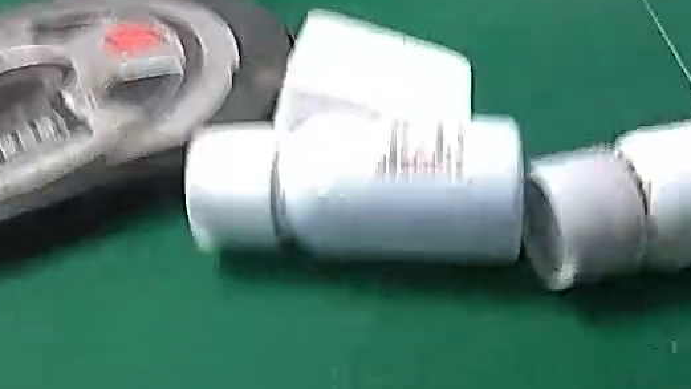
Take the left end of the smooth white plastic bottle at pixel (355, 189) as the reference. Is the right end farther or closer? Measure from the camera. closer
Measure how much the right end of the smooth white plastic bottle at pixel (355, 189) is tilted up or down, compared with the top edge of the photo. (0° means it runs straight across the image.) 0°
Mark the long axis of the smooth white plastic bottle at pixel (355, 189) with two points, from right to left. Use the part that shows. (524, 194) and (186, 194)
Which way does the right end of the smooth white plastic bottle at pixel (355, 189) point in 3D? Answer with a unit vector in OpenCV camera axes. (0.98, -0.01, -0.20)
